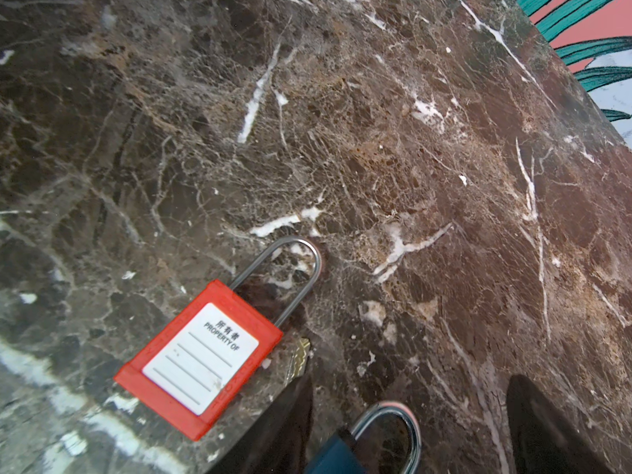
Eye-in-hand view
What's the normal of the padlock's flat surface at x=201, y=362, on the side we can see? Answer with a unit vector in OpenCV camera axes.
[0.11, -0.33, -0.94]
